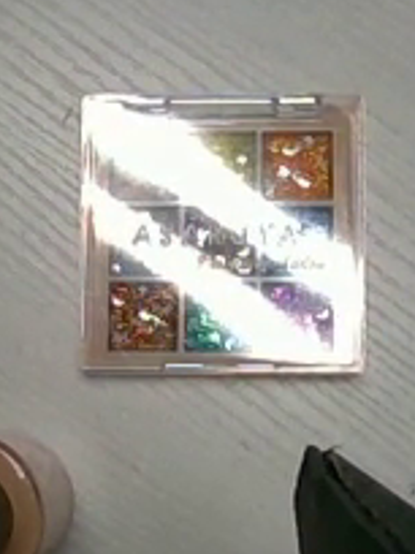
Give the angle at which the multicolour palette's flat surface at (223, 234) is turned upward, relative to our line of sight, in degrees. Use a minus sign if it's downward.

9

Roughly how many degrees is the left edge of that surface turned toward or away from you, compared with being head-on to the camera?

1° toward me.

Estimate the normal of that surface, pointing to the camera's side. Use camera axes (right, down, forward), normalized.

x=0.00, y=-0.12, z=-0.99

